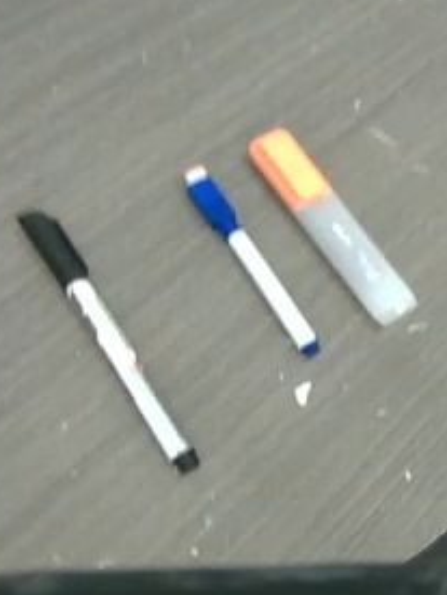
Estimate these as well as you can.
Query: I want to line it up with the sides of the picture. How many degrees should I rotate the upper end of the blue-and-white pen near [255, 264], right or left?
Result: turn it right by 35°
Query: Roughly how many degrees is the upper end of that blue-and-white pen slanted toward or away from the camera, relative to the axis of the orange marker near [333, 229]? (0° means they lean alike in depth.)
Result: 0°
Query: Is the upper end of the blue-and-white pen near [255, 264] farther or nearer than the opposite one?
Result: farther
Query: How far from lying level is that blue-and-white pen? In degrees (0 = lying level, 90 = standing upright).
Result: 2°
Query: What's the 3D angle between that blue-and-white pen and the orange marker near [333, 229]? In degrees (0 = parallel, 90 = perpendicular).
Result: 3°
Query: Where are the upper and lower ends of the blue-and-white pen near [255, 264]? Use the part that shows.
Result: [189, 170] and [316, 353]
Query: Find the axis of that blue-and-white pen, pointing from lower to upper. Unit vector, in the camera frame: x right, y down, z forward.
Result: (-0.49, -0.79, 0.36)
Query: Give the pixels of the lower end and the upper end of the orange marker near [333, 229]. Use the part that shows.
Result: [402, 317] and [260, 136]
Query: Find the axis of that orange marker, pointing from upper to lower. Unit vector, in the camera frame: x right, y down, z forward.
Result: (0.54, 0.77, -0.35)
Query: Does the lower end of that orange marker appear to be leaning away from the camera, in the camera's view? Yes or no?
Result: no
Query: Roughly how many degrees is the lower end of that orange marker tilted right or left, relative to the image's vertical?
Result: right by 38°
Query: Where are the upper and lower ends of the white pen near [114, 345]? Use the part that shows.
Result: [33, 209] and [188, 471]
